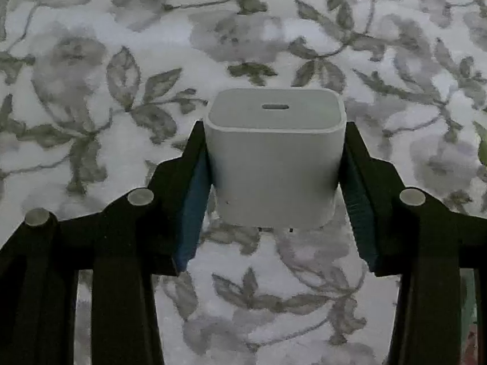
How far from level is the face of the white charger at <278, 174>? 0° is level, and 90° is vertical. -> 59 degrees
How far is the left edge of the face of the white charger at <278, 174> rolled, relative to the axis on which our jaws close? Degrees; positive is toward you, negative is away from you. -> -3
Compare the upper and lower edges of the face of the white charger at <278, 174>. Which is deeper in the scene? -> Lower
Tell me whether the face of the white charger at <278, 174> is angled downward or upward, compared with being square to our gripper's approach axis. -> Down
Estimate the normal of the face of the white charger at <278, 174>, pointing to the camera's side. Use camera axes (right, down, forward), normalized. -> (-0.11, 0.77, -0.63)
